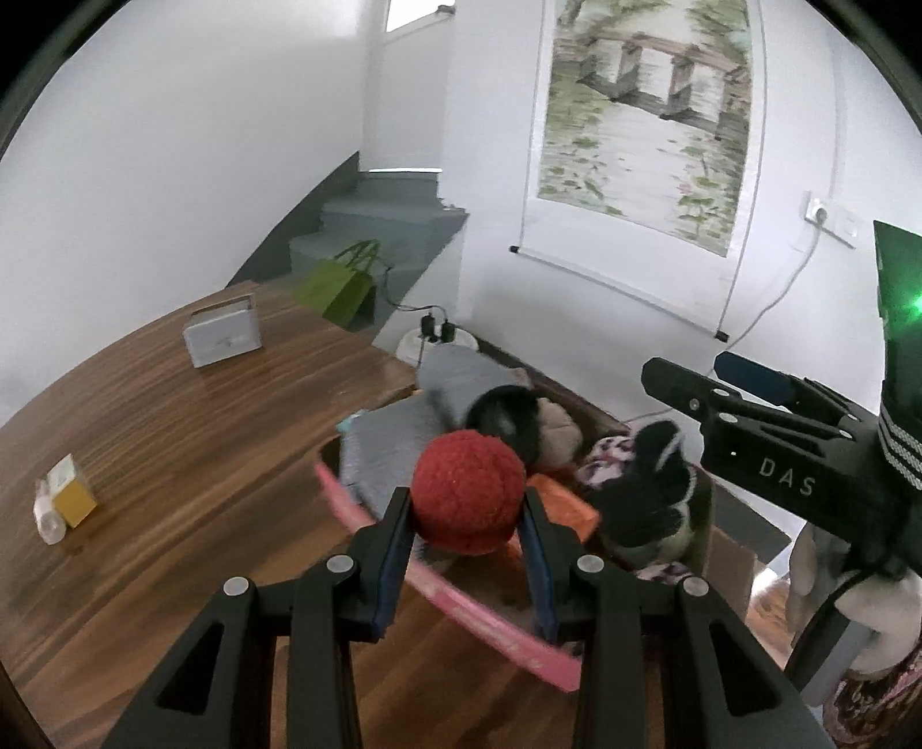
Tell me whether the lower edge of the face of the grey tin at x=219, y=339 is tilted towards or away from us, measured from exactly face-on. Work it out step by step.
Normal (right, down, forward): [0.51, 0.47, -0.72]
Result: Away from us.
